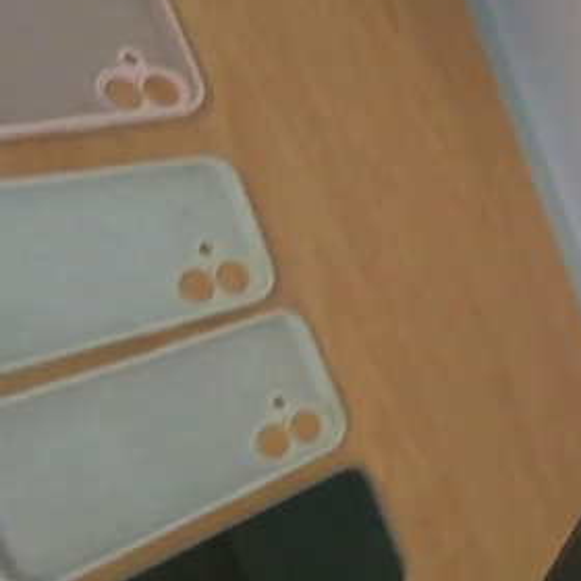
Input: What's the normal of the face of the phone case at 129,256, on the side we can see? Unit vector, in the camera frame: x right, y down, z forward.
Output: (0.44, -0.23, -0.87)
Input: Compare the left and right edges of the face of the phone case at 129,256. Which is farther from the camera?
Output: right
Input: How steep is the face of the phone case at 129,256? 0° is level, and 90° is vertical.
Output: 1 degree
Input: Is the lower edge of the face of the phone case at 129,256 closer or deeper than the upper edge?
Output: closer
